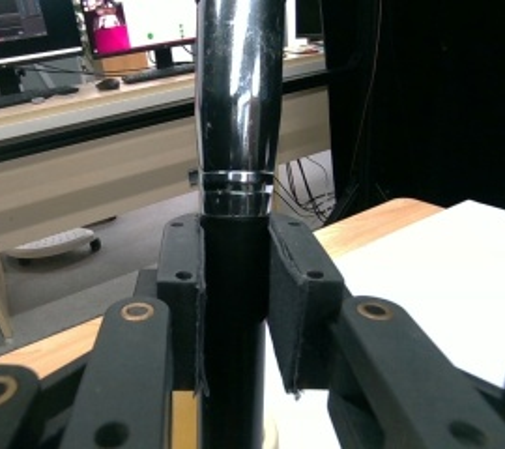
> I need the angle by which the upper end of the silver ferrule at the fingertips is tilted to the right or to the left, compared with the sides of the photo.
Right by 1°
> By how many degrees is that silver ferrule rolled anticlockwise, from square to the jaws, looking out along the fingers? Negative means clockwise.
0
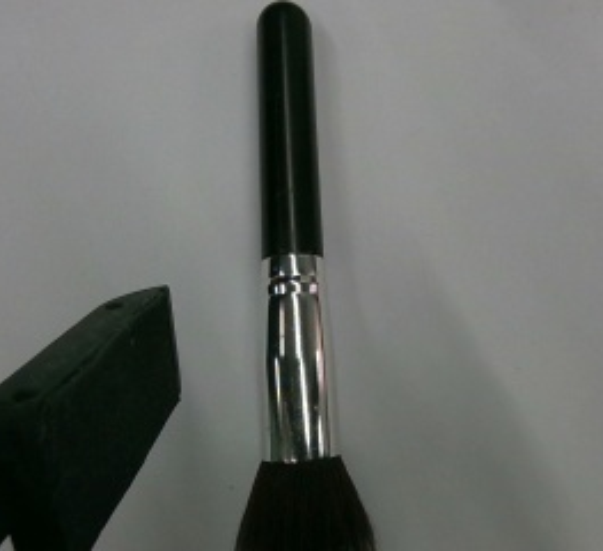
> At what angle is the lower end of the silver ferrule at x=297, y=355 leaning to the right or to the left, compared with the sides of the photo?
Right by 2°
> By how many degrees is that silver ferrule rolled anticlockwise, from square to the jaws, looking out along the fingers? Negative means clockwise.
5
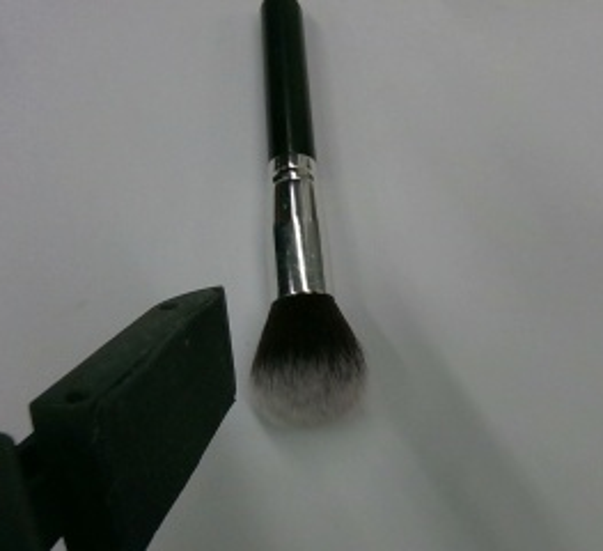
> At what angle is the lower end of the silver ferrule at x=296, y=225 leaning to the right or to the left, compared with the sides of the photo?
Right by 5°
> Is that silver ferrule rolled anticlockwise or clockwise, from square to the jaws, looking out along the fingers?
Anticlockwise
